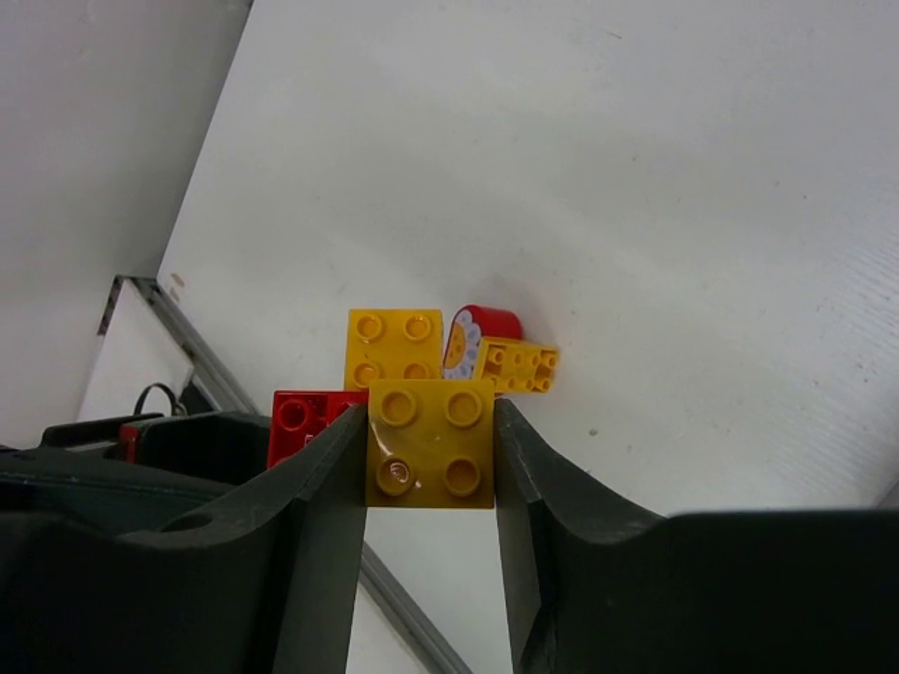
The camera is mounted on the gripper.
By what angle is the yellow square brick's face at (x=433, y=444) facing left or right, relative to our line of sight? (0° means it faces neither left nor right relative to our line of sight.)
Left by 2°.
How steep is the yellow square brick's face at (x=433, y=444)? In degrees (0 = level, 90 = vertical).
38°.
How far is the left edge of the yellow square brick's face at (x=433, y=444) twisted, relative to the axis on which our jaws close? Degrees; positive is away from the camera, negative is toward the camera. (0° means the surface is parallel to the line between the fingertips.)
-1
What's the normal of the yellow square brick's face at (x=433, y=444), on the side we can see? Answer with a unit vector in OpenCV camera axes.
(0.00, -0.24, -0.97)
